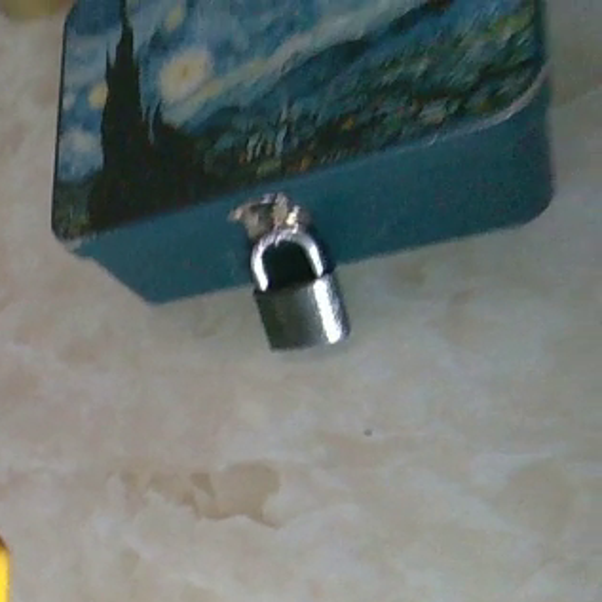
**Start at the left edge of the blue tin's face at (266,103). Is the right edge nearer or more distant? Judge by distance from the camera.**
nearer

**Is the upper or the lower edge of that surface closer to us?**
lower

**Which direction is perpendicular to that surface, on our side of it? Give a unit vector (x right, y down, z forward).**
(-0.31, -0.38, -0.87)

